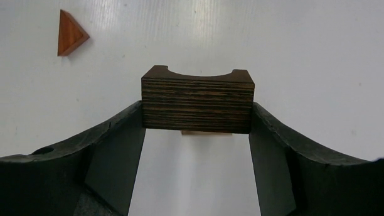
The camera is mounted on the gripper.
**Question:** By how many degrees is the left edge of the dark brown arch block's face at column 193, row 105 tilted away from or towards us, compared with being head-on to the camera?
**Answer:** away from us by 5°

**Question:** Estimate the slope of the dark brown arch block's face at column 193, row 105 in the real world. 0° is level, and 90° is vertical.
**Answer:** 14°

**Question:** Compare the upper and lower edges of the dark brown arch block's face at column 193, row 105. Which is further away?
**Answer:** the lower edge

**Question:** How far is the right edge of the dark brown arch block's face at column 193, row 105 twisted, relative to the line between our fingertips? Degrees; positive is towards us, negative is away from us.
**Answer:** 1

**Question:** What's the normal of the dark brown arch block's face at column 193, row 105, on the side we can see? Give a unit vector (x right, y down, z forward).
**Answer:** [-0.08, 0.37, -0.93]

